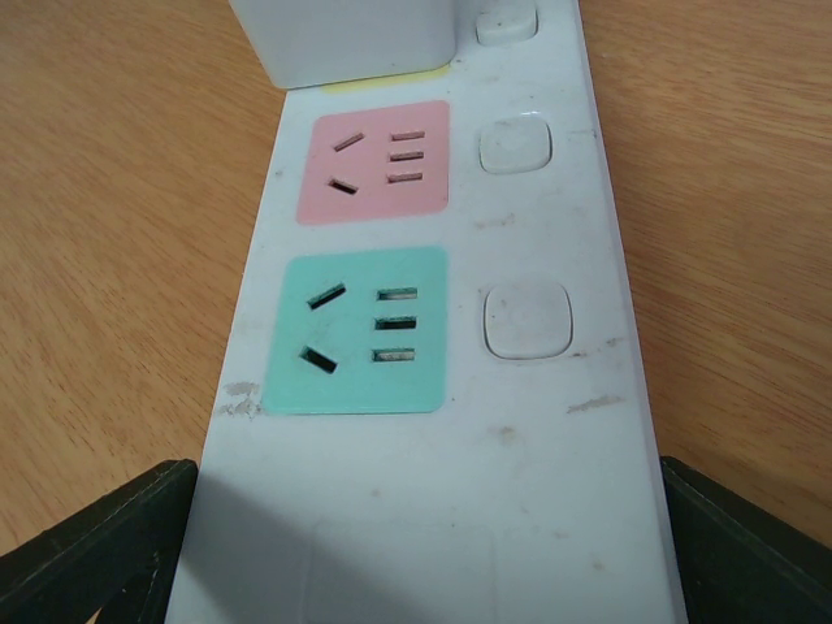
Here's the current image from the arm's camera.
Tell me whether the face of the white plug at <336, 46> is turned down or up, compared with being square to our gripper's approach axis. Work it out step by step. Normal (right, down, forward): (-0.07, 0.91, -0.42)
Fingers: (0.00, -0.44, 0.90)
Result: Down
